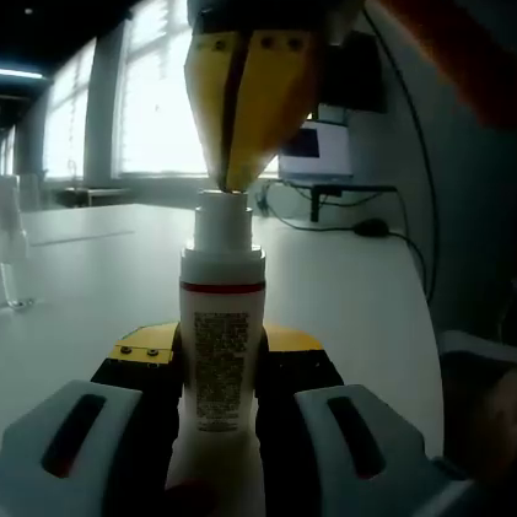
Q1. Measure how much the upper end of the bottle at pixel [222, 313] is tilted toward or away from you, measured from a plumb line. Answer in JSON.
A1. {"direction": "away", "degrees": 5}

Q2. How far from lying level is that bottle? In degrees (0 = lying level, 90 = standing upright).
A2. 85°

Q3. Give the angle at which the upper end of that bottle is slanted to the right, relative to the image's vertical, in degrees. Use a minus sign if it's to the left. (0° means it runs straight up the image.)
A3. 2

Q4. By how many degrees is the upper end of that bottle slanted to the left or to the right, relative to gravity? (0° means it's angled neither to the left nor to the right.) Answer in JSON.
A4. {"direction": "none", "degrees": 0}

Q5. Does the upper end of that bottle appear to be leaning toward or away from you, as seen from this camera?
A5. Toward

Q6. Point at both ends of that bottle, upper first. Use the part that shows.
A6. [224, 191] and [216, 433]

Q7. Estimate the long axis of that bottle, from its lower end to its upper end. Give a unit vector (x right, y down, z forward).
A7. [0.04, -0.98, -0.20]

